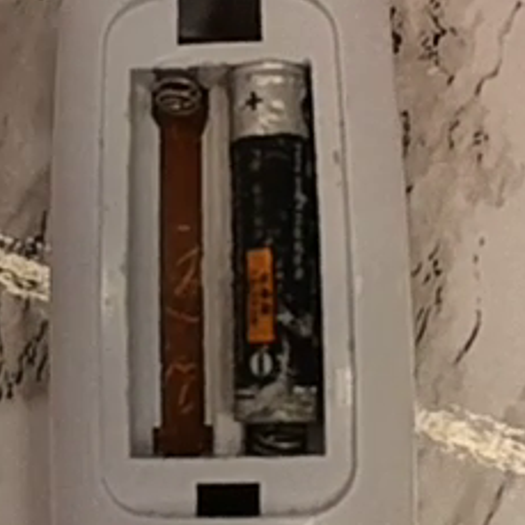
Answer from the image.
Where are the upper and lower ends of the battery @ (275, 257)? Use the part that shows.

(267, 60) and (281, 454)

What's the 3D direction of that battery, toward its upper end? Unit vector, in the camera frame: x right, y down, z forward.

(-0.03, -0.99, 0.16)

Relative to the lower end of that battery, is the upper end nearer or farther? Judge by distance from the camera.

farther

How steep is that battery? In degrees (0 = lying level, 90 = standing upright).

0°

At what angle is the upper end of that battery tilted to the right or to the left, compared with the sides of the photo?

2° left

